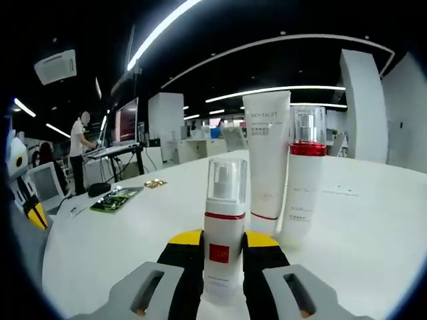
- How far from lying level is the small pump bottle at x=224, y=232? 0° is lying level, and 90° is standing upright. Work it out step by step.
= Ends: upper x=227, y=158; lower x=219, y=303
Axis, lower to upper (right, down, forward): (0.05, -0.99, 0.11)
Up: (-0.07, -0.98, -0.20)
Result: 71 degrees
